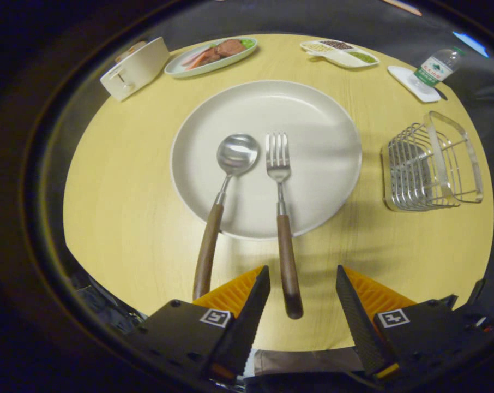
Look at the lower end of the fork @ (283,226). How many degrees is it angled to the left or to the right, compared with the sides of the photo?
Right by 6 degrees
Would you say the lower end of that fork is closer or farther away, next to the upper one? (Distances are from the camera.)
Closer
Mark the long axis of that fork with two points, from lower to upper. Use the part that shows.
(296,319) and (277,133)
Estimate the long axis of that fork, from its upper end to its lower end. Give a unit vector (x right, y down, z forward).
[-0.05, 0.82, -0.57]
